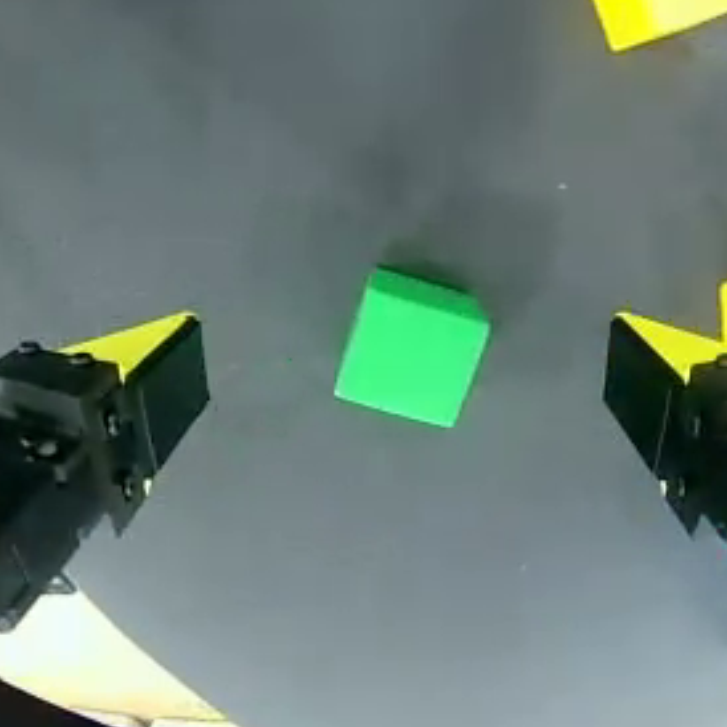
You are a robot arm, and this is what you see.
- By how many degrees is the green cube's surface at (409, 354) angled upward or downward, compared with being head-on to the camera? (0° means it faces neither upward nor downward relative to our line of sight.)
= 22 degrees downward
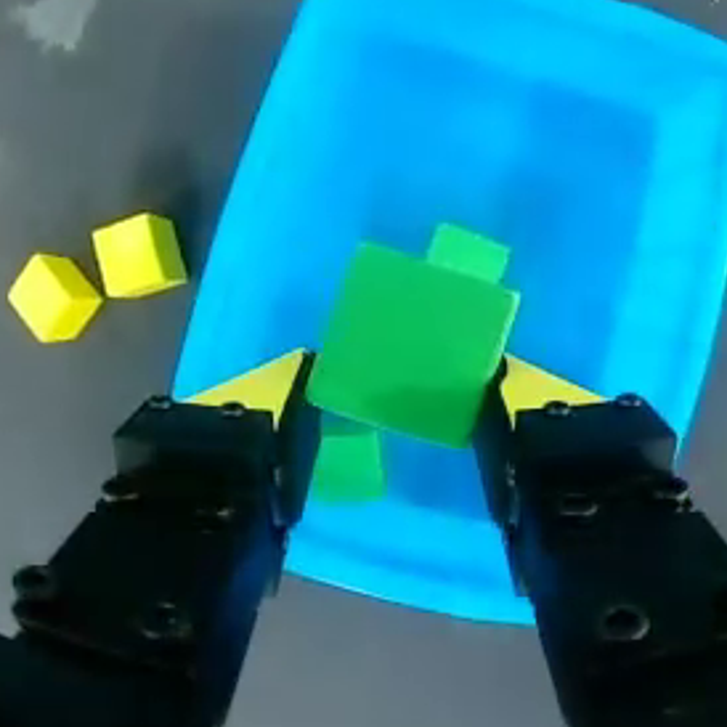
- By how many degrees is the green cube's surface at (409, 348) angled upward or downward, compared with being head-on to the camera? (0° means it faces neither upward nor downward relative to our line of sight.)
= 4 degrees downward
